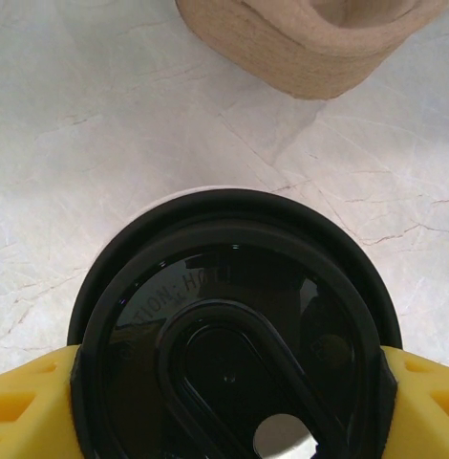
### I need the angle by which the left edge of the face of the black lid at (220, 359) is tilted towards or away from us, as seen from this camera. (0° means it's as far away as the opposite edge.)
away by 2 degrees

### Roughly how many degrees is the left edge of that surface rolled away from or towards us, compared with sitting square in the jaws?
away by 1 degree

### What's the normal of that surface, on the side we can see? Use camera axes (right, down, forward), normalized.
(-0.03, 0.00, -1.00)

